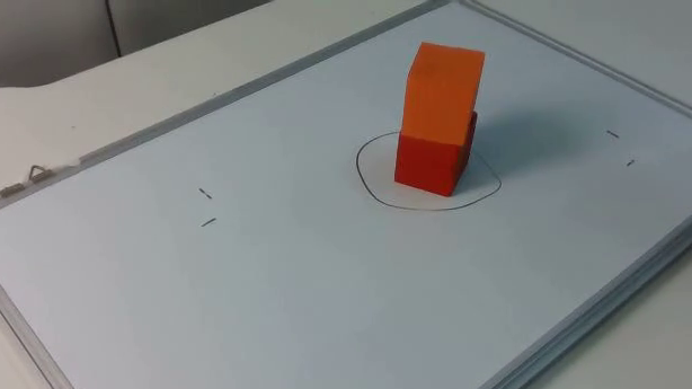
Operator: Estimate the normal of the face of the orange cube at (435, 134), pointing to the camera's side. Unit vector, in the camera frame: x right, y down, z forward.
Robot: (-0.33, 0.60, -0.72)
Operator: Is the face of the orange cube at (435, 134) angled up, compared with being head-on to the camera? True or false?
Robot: false
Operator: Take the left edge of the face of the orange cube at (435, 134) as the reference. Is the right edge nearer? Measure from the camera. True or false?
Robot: true
